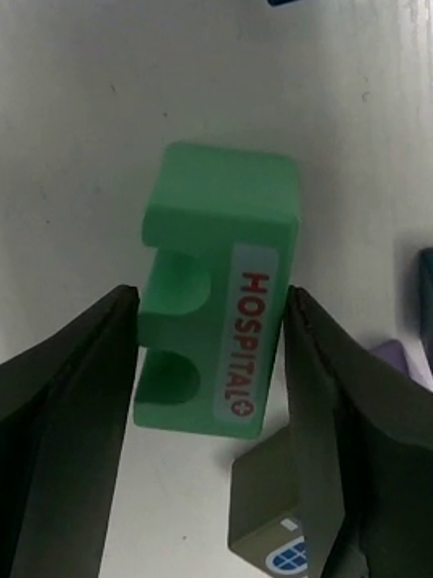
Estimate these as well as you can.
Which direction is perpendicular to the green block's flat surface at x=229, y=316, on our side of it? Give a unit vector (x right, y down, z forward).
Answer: (-0.09, 0.53, -0.84)
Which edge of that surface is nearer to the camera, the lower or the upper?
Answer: the upper edge
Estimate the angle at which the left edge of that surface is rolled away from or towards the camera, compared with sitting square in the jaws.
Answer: away from the camera by 3°
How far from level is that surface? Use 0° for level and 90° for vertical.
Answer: 3°
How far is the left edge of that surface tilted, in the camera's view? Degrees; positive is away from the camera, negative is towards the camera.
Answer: 5
